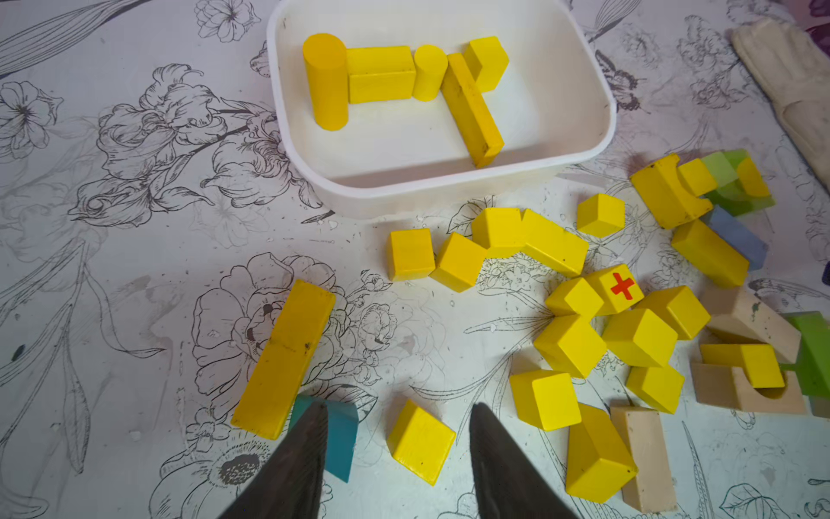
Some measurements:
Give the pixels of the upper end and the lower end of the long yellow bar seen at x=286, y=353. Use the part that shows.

x=314, y=285 and x=253, y=434

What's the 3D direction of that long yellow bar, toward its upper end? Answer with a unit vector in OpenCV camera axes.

(0.30, -0.90, 0.31)

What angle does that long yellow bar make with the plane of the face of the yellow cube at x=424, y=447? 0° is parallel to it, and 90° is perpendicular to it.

1°

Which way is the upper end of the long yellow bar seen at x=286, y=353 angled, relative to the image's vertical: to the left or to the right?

right

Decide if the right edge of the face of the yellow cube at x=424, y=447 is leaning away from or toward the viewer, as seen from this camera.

away

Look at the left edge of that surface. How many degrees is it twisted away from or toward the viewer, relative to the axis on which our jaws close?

toward by 8°

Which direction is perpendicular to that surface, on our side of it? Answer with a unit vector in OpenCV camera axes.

(0.19, -0.25, -0.95)

